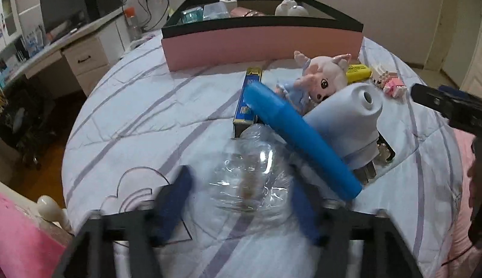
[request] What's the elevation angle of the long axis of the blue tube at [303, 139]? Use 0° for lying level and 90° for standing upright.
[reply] 13 deg.
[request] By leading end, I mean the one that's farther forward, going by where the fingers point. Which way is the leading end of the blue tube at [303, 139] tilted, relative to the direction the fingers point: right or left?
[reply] Left.
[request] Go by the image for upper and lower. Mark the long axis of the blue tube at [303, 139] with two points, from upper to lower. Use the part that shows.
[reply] [247, 85] and [356, 196]
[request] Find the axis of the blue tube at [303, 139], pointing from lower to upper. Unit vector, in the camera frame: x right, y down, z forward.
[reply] [-0.64, -0.71, 0.30]
